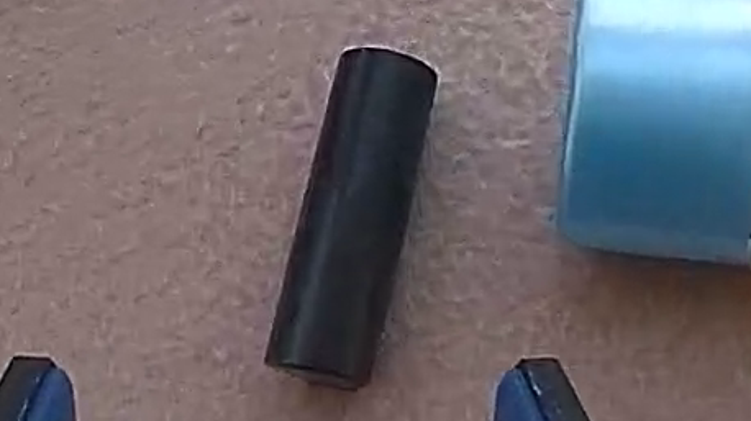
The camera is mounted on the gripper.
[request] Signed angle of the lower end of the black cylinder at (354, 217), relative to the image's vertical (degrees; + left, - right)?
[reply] 13
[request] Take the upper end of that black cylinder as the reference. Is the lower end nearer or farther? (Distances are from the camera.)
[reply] Nearer
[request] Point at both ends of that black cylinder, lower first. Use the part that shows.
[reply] (315, 384) and (392, 50)
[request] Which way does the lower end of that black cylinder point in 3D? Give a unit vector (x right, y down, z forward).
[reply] (-0.21, 0.95, -0.24)
